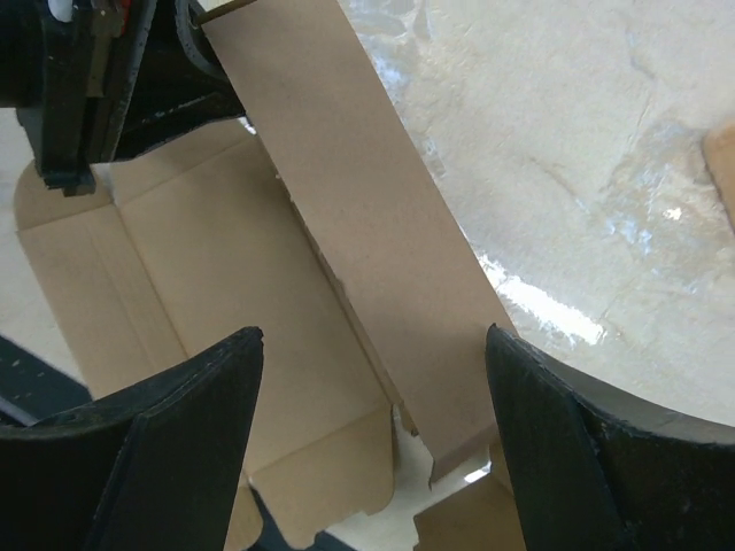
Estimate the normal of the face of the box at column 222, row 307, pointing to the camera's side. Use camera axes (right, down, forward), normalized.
[-0.06, -0.06, -1.00]

